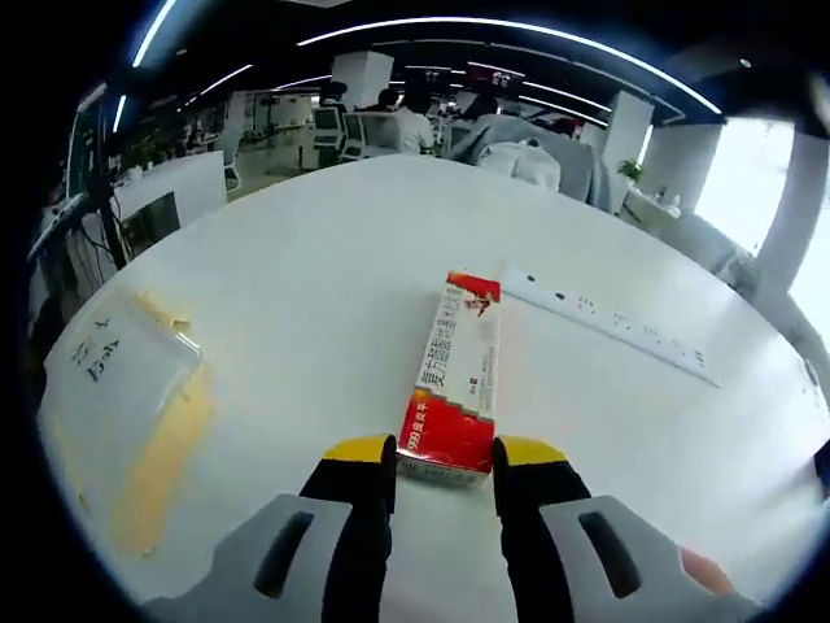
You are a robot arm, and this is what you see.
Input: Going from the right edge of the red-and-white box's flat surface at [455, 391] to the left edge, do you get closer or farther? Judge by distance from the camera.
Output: closer
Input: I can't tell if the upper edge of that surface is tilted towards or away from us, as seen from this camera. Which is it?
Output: away
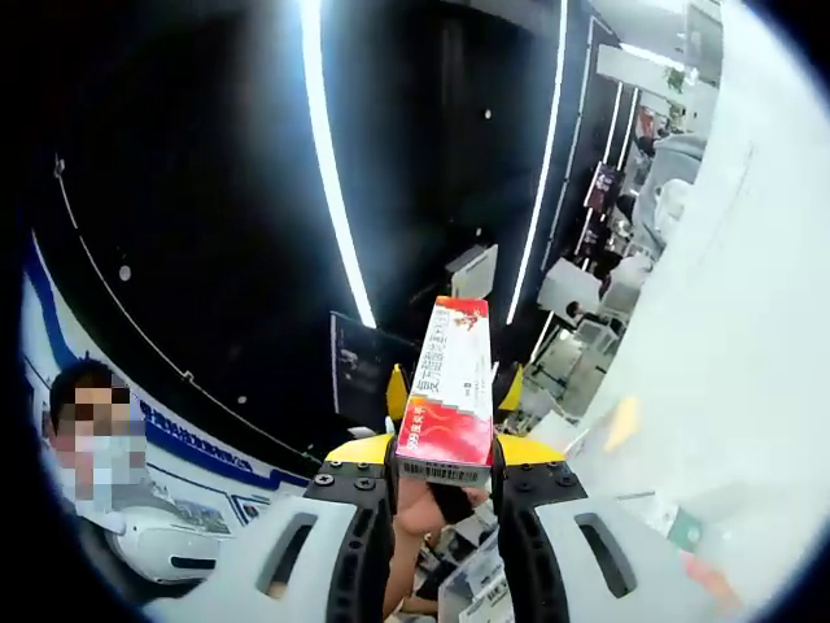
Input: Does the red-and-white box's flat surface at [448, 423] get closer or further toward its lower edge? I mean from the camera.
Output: closer
